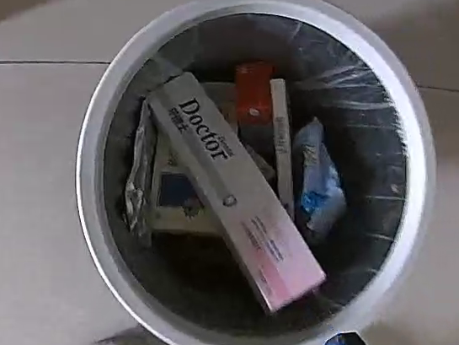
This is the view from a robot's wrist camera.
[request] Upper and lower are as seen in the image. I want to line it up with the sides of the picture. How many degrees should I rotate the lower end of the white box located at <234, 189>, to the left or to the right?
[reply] Turn it 32° left
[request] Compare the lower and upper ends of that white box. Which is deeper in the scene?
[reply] Upper
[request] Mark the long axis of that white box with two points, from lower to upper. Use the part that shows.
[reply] <300, 297> and <164, 84>
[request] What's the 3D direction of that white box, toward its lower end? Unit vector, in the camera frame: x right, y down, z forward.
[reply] [0.50, 0.76, -0.41]
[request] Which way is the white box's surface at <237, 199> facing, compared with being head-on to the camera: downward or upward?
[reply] Up
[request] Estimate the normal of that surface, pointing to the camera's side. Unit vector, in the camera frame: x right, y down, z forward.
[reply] [-0.08, -0.43, -0.90]
